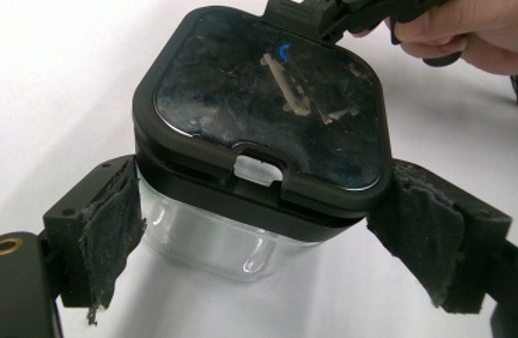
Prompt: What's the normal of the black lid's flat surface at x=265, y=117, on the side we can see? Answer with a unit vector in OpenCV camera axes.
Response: (0.26, -0.51, -0.82)

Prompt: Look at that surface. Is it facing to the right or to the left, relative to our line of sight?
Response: Right

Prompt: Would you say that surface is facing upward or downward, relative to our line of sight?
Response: Up

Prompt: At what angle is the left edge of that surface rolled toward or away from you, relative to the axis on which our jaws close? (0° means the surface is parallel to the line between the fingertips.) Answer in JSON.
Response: {"direction": "toward", "degrees": 9}

